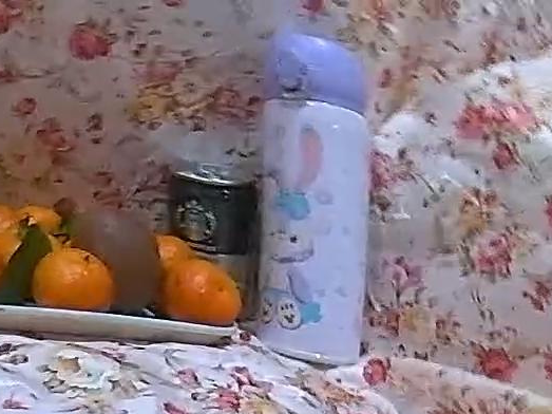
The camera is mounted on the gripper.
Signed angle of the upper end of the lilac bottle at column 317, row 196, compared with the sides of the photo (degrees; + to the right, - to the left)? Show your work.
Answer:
Ends: upper column 314, row 35; lower column 305, row 360
Result: 2
